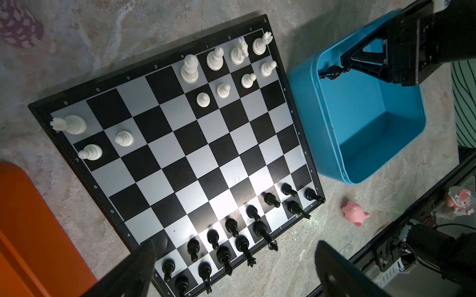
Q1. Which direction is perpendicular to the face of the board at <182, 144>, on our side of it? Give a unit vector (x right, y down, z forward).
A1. (0.32, 0.10, -0.94)

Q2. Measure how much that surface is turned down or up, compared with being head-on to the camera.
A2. 5° down

